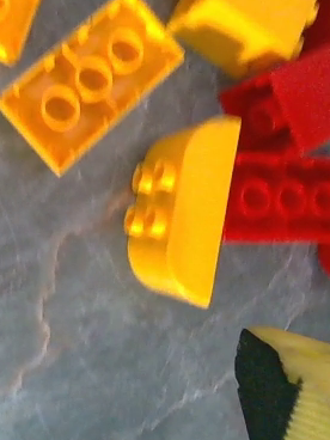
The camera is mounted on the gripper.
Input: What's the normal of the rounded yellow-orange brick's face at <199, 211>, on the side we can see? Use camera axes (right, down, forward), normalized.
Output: x=0.47, y=0.00, z=-0.88
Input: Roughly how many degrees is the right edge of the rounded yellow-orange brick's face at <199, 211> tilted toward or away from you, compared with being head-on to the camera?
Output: Away by 32 degrees.
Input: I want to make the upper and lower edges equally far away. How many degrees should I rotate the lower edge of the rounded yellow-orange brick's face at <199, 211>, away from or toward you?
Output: Turn it away from me by 1 degree.
